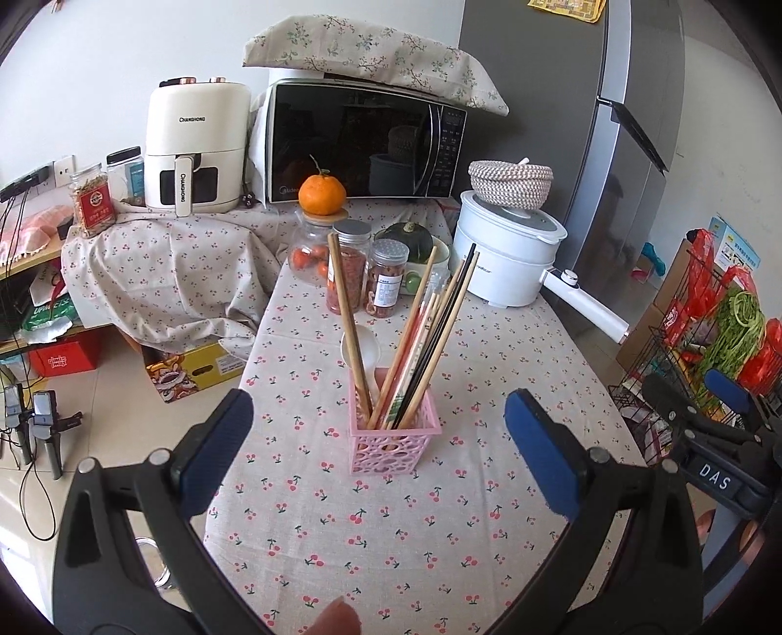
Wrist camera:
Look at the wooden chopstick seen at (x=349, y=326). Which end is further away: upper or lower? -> lower
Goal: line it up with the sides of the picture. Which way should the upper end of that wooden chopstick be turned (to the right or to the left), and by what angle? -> turn it right by 11°
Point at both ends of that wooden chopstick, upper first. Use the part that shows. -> (x=331, y=232) and (x=368, y=419)
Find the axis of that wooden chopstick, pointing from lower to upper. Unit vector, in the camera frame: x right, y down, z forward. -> (-0.13, -0.91, -0.39)
